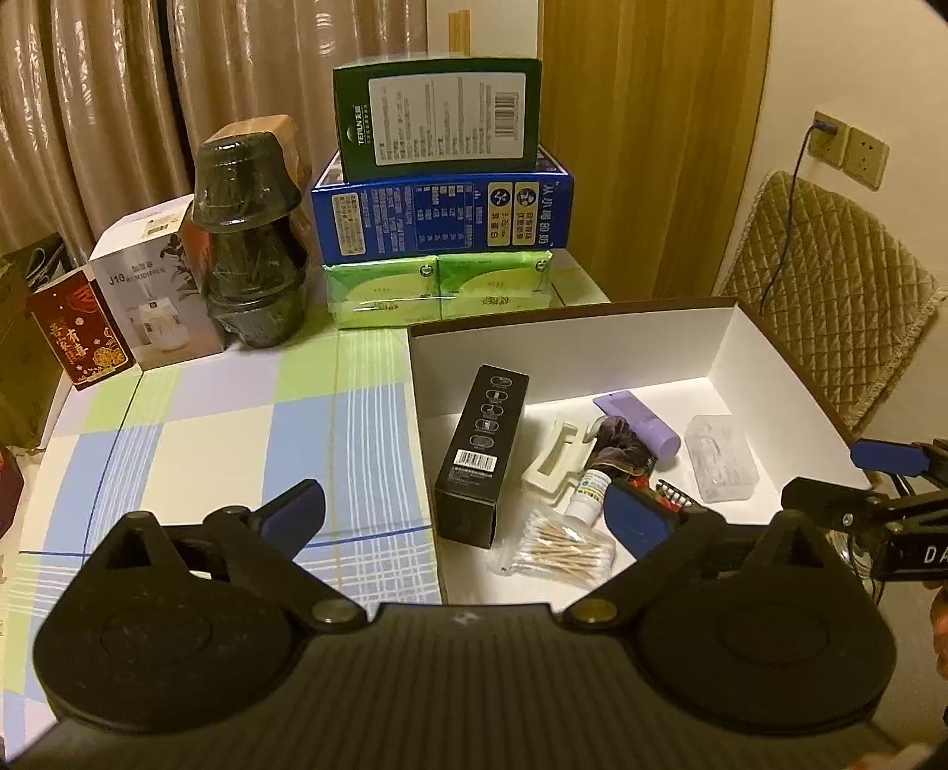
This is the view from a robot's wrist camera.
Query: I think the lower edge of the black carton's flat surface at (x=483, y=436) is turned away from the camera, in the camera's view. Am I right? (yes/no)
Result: No
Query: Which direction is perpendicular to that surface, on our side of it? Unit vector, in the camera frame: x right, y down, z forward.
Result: [0.03, -0.70, -0.71]
